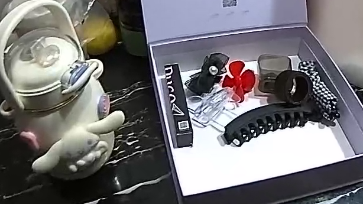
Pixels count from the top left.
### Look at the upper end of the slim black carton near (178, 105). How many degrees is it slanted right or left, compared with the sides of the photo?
Left by 11 deg.

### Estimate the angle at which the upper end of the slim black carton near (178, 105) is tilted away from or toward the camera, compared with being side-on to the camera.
Away from the camera by 43 deg.

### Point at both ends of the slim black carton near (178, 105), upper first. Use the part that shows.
(170, 64) and (186, 147)

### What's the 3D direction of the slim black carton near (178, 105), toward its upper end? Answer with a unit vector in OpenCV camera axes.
x=-0.15, y=-0.72, z=0.68

